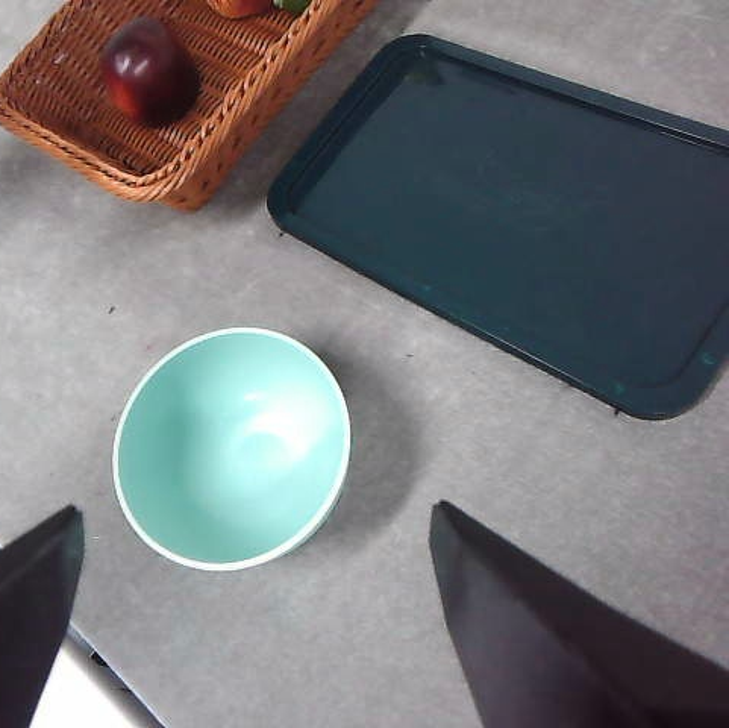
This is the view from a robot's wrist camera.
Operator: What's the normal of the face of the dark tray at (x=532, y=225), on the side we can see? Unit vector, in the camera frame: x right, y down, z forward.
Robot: x=-0.17, y=-0.40, z=-0.90
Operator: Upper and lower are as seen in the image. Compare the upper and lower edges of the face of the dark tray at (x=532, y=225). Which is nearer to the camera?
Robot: Lower
